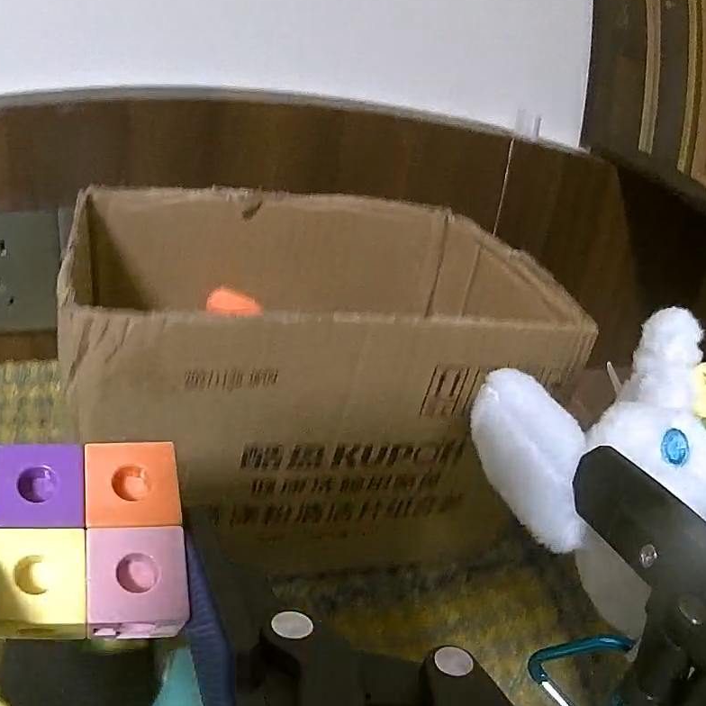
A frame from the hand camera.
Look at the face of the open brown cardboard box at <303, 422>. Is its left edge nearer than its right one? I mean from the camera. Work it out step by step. Normal (right, down, forward): x=0.32, y=0.55, z=-0.77
Result: Yes
